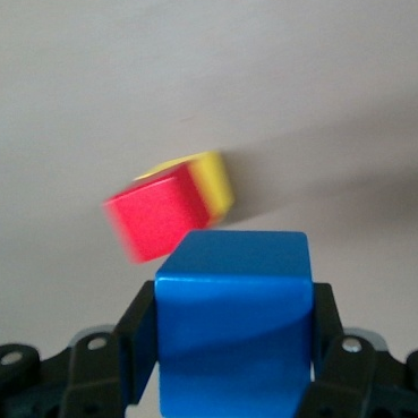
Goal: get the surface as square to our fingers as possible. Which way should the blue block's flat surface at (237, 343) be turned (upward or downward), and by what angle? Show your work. Normal (right, down, forward): x=-0.19, y=0.18, z=-0.97
Fingers: x=0.12, y=-0.25, z=0.96
Result: Turn it downward by 4°
